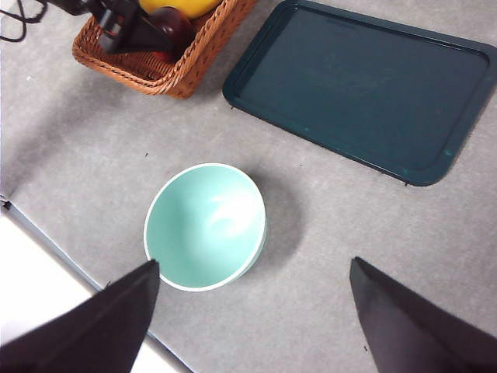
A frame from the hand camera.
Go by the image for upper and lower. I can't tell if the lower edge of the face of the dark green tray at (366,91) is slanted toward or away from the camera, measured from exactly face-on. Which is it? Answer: Toward the camera
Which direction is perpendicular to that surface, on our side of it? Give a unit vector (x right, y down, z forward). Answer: [-0.31, -0.35, -0.88]
